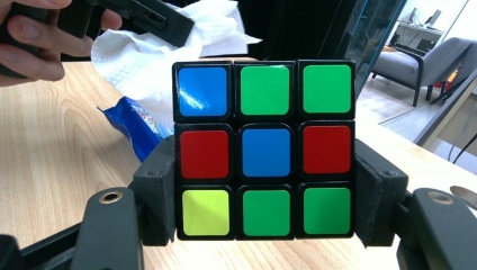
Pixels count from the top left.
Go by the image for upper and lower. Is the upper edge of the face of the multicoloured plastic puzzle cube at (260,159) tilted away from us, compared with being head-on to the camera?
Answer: no
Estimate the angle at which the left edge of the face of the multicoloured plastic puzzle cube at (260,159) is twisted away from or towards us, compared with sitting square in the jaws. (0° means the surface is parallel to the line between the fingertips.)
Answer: 1 degree away
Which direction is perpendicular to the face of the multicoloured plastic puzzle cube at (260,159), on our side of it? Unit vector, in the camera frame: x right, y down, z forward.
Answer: (0.00, 0.09, -1.00)
